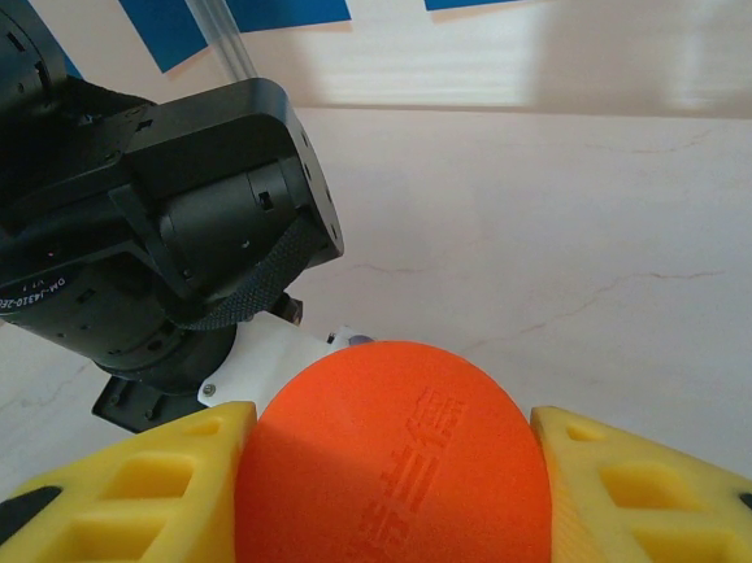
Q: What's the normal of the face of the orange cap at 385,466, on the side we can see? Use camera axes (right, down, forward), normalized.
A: (0.01, -0.47, -0.88)
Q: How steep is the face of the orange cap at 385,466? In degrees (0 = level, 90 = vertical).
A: 26 degrees.
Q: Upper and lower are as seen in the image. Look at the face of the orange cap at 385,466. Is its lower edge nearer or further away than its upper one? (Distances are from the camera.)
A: Nearer.
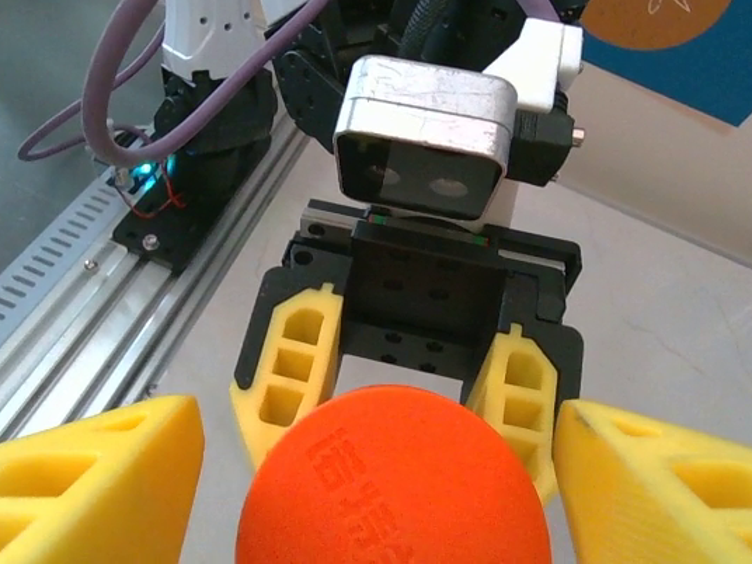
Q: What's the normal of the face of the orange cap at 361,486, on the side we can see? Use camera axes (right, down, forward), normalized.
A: (-0.05, -0.27, -0.96)
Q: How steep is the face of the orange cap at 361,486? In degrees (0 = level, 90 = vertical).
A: 27 degrees.
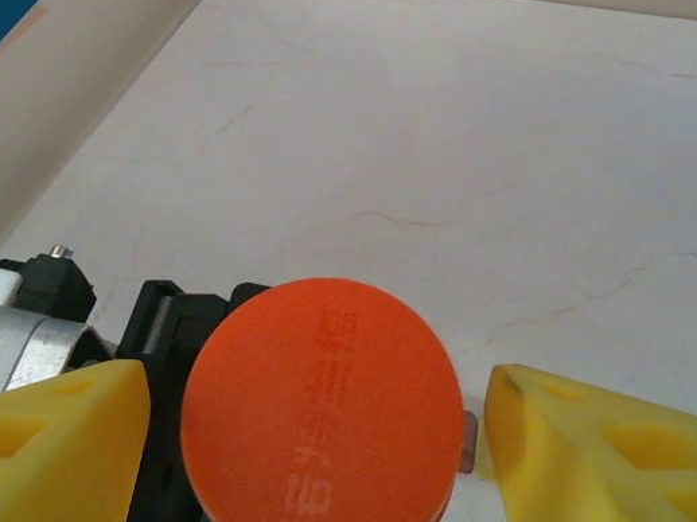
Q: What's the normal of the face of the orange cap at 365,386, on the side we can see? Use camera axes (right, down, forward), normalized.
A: (-0.07, -0.36, -0.93)
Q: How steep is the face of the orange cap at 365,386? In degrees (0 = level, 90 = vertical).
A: 12 degrees.
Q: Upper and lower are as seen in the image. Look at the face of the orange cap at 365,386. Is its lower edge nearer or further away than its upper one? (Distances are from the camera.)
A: Nearer.
